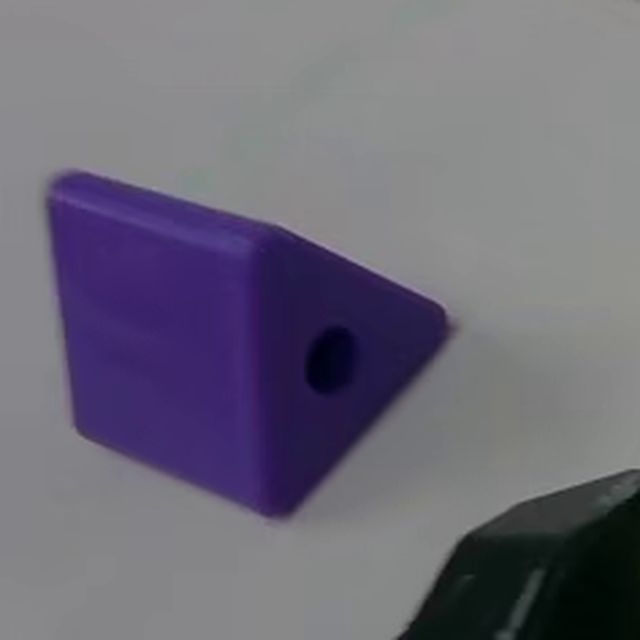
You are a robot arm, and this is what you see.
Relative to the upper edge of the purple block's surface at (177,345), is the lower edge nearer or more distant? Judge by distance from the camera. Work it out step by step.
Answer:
Normal (right, down, forward): [-0.65, 0.30, -0.70]
Result: more distant
